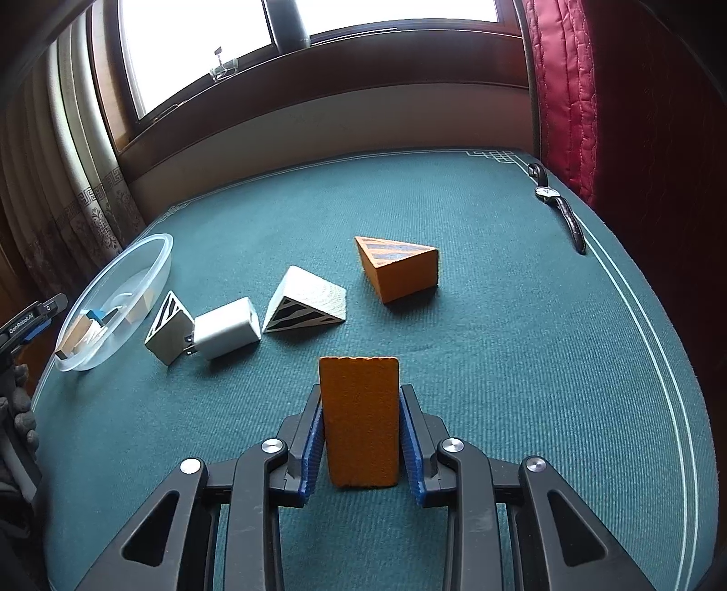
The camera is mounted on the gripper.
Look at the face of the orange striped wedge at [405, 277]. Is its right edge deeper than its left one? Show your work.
Normal (right, down, forward): [0.29, 0.61, -0.74]
Result: Yes
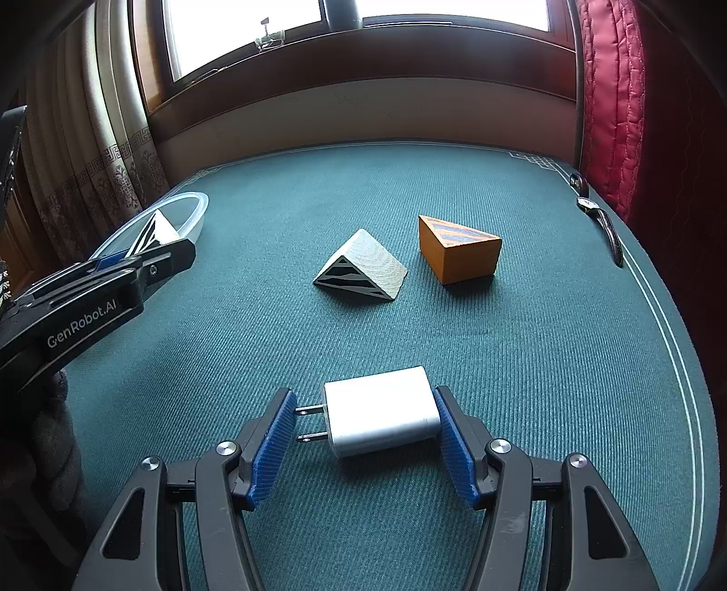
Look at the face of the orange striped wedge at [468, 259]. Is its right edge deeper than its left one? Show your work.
Normal (right, down, forward): [0.20, 0.67, -0.72]
Result: Yes
